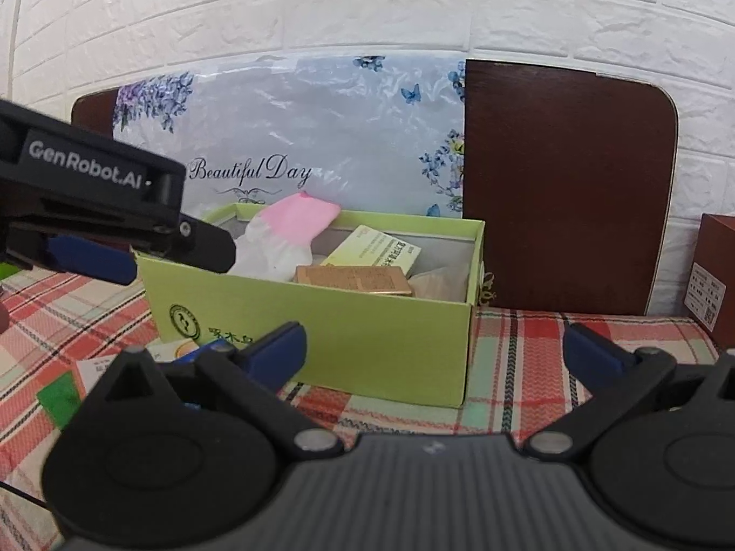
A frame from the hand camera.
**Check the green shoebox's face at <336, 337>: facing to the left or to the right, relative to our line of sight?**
Left

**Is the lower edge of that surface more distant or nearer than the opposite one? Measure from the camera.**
More distant

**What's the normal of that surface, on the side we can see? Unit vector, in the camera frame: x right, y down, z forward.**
x=-0.30, y=0.46, z=-0.83

